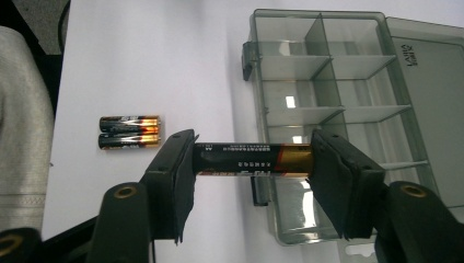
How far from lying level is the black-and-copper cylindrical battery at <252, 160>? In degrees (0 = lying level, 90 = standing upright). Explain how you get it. Ends: right <313, 161>; left <193, 159>
Axis, left to right (right, down, forward): (1.00, 0.01, -0.01)
Up: (0.09, -0.28, -0.96)
Result: 5 degrees
